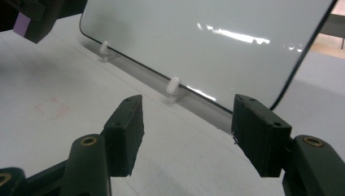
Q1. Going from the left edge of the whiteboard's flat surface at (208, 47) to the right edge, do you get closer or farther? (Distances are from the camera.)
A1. Closer.

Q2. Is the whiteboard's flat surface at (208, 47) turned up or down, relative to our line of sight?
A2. Up.

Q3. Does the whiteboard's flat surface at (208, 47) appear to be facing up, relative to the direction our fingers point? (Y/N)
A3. Y

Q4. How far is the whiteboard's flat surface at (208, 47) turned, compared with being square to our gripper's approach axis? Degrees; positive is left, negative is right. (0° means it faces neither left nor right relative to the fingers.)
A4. 35

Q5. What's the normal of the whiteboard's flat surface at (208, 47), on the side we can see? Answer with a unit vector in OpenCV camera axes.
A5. (-0.53, -0.11, -0.84)

